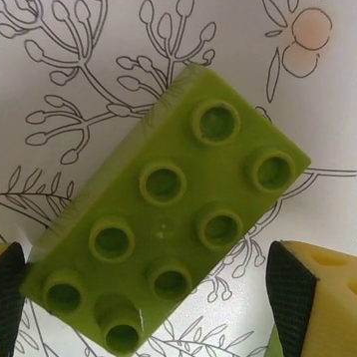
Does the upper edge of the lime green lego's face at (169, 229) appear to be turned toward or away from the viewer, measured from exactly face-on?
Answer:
toward
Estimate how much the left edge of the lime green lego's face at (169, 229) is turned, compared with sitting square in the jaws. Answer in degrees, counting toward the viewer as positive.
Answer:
3
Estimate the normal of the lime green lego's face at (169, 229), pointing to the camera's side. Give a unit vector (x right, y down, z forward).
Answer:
x=0.14, y=0.37, z=-0.92
